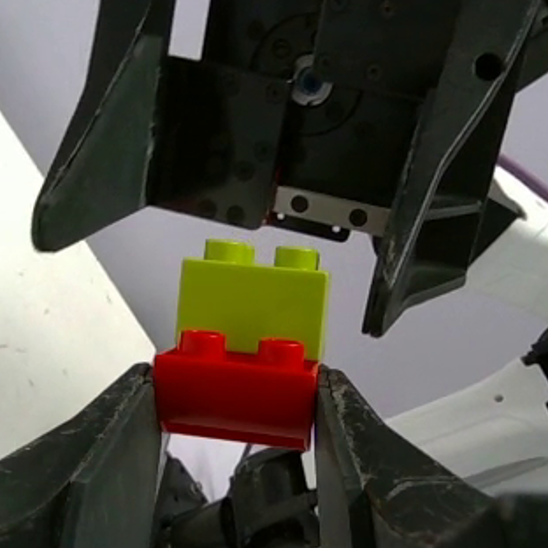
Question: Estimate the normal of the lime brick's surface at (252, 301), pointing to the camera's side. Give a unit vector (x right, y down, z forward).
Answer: (-0.05, -0.15, -0.99)

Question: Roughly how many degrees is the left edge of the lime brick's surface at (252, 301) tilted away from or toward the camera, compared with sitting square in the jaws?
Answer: 3° away

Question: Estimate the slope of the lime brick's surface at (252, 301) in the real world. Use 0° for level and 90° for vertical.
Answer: 78°

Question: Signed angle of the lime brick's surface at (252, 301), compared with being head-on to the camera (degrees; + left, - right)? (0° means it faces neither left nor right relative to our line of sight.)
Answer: 5

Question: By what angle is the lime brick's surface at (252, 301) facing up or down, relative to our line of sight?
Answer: 7° up

